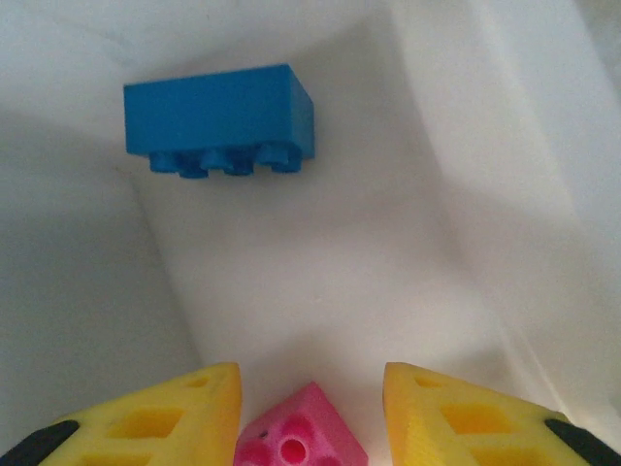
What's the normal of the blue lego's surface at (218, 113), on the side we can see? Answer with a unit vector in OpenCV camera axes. x=-0.14, y=0.07, z=-0.99
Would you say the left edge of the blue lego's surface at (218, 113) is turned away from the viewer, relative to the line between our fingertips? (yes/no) yes
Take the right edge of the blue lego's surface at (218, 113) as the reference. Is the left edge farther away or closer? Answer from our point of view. farther away
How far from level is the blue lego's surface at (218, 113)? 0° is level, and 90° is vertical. 3°
